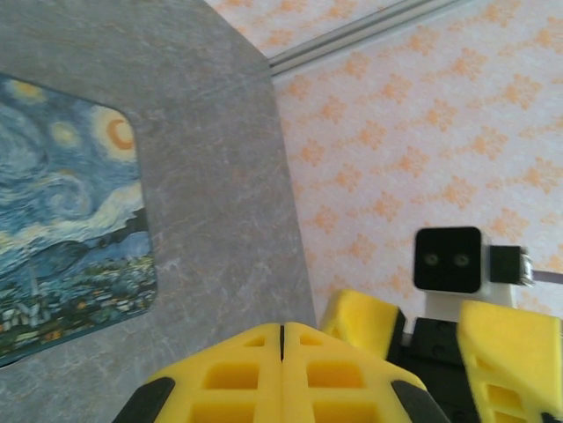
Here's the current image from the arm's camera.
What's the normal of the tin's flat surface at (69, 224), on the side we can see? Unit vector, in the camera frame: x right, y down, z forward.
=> [0.89, -0.19, -0.41]
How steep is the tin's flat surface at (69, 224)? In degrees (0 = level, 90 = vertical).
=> 1 deg
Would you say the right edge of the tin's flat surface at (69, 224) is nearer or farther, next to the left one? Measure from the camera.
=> Farther
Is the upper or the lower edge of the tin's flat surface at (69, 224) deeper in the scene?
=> The upper edge
